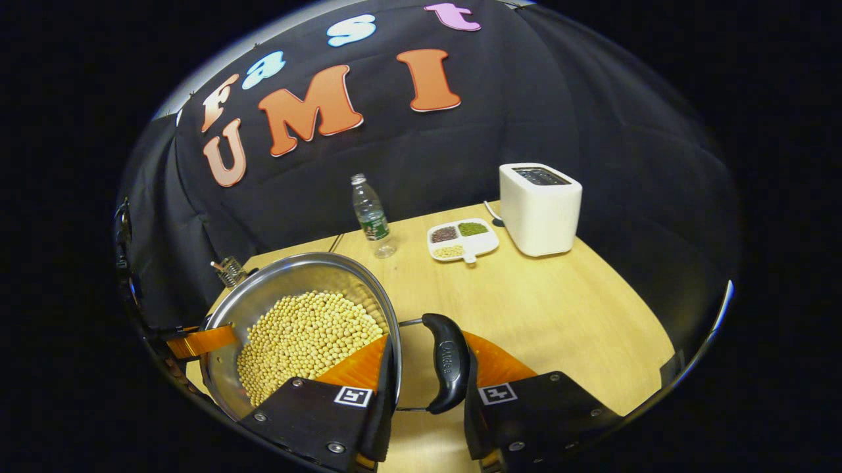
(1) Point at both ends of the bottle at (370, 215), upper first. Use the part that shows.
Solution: (355, 174) and (387, 257)
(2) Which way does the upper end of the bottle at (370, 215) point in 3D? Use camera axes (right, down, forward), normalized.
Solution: [-0.23, -0.88, -0.41]
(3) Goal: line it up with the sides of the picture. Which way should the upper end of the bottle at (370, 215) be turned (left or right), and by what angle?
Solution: Turn it 21 degrees right.
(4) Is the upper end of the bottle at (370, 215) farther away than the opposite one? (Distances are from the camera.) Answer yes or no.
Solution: No.
